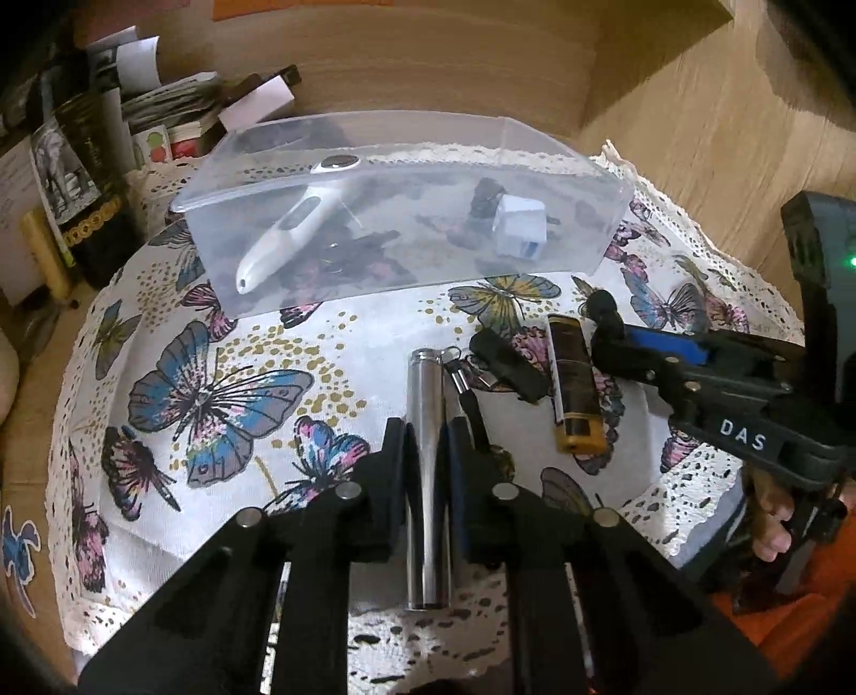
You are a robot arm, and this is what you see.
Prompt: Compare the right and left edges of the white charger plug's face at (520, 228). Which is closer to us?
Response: Left

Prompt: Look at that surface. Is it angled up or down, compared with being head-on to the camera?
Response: Down

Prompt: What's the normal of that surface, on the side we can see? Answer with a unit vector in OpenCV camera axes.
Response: [0.32, 0.79, -0.53]

